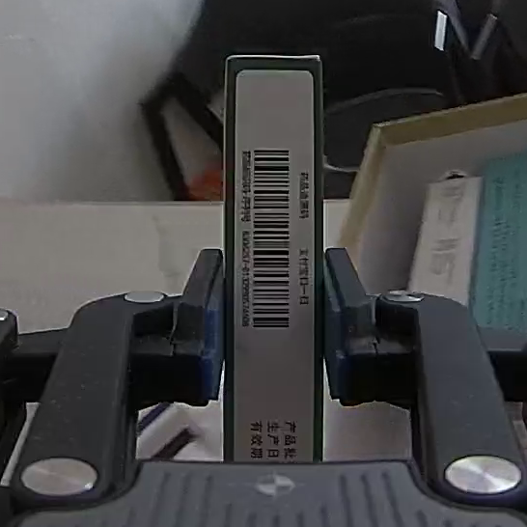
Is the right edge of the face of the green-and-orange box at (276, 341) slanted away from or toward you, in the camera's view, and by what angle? 0°
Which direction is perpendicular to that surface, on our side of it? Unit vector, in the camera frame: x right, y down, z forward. [-0.01, -0.02, -1.00]
